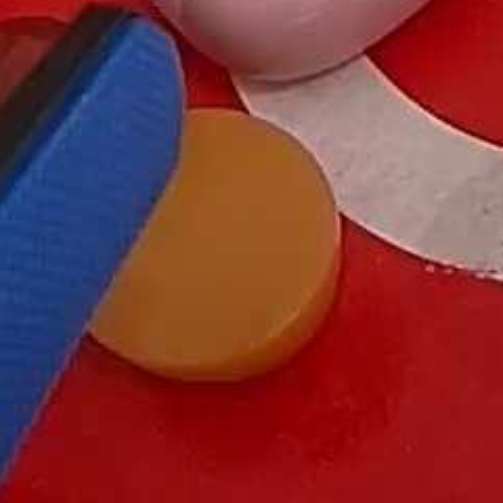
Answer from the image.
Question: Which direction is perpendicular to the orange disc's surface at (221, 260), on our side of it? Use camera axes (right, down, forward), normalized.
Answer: x=-0.25, y=-0.42, z=-0.87

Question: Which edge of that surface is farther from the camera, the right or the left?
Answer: the left edge

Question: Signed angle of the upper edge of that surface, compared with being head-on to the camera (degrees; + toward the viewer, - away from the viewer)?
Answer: -26

